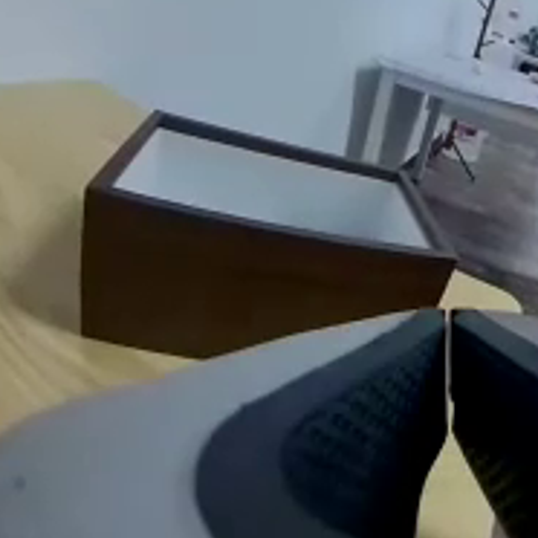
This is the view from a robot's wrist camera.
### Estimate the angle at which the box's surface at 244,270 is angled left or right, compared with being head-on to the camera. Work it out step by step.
Normal (right, down, forward): (-0.01, 0.59, -0.81)
Result: left by 4°

